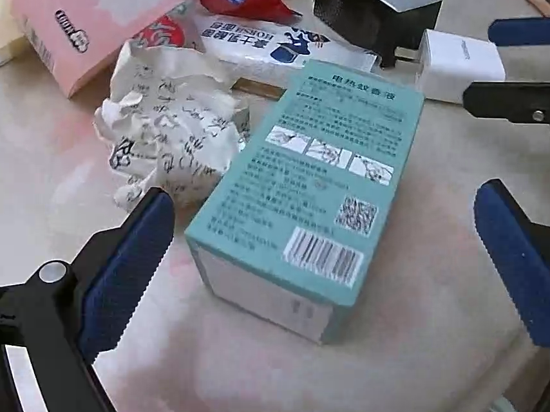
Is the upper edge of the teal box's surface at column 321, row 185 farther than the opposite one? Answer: Yes.
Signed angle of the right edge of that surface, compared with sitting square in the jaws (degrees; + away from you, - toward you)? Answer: 4
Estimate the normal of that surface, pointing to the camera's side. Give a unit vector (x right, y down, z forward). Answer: [0.00, -0.51, -0.86]
